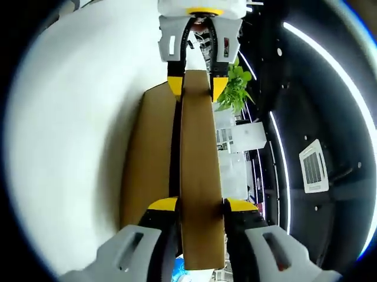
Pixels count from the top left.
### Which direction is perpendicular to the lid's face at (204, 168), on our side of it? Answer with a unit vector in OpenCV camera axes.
(-0.08, -0.52, -0.85)

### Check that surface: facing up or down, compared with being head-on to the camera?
Up

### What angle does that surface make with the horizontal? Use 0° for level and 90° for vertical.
72°

